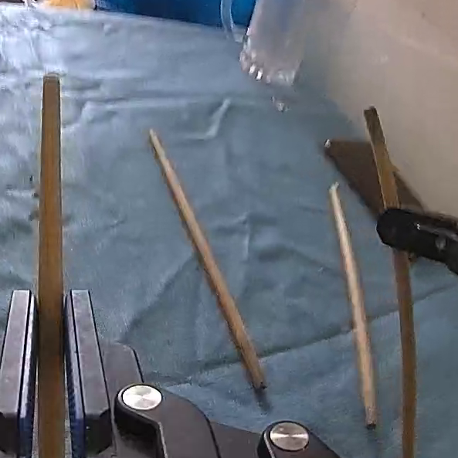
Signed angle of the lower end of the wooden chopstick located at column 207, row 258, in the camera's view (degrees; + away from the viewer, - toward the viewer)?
-37

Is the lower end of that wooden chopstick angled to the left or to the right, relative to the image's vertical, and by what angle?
to the right by 24°

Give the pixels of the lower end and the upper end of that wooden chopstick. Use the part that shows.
column 260, row 388 and column 148, row 131

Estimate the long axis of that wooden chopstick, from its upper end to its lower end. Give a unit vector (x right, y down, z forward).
(0.38, 0.72, -0.58)

